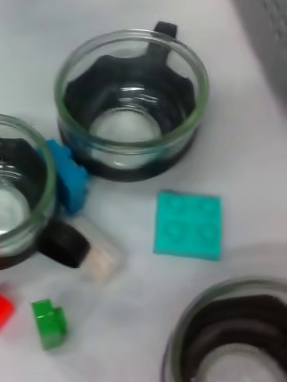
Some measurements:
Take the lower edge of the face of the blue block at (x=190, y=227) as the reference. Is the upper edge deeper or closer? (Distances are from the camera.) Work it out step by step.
Normal (right, down, forward): [0.07, -0.39, -0.92]
Result: Deeper
